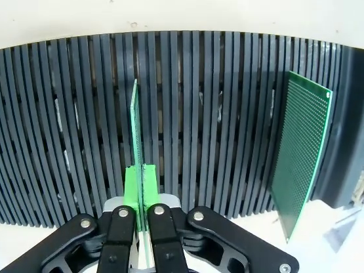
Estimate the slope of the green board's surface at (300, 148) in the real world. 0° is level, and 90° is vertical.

76 degrees.

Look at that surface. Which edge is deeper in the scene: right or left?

The left edge.

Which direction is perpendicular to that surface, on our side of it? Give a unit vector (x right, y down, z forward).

[-1.00, -0.03, 0.06]

